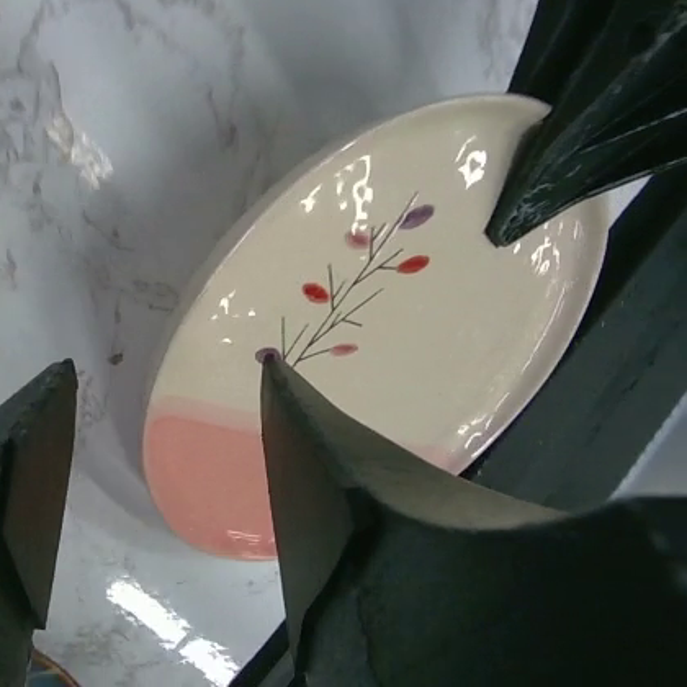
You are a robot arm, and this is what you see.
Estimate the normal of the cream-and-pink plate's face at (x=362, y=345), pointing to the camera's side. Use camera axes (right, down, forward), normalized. [0.60, 0.47, -0.65]
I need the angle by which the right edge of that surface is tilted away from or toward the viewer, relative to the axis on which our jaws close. 24 degrees away
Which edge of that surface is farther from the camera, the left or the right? right
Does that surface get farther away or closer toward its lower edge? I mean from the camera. farther away
